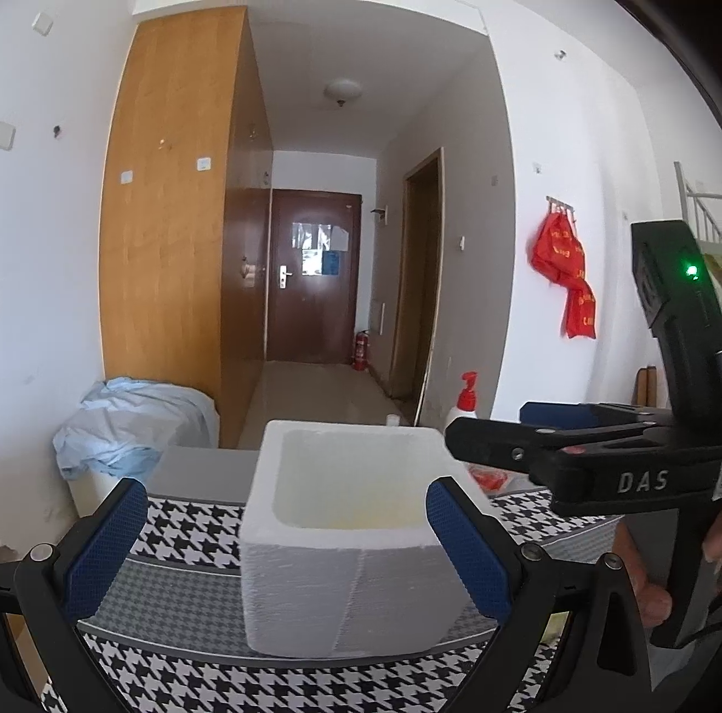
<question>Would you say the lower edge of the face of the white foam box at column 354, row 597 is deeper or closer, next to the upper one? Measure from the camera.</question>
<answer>Deeper</answer>
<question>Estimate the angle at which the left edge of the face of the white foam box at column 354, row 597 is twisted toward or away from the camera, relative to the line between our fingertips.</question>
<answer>Away by 4°</answer>
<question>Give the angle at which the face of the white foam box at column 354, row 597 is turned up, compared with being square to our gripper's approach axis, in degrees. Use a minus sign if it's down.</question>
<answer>-3</answer>
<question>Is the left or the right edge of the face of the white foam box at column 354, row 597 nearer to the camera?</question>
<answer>Left</answer>
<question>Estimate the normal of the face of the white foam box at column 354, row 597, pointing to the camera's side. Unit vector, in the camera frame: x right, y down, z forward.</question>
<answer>[0.15, 0.24, -0.96]</answer>
